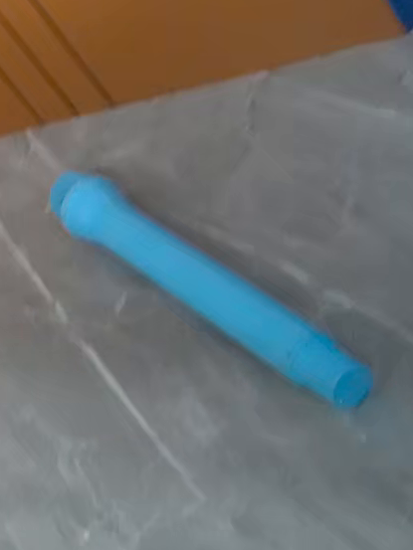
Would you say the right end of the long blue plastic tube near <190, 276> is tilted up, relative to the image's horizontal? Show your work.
Ends: right <364, 398>; left <55, 182>
Result: No.
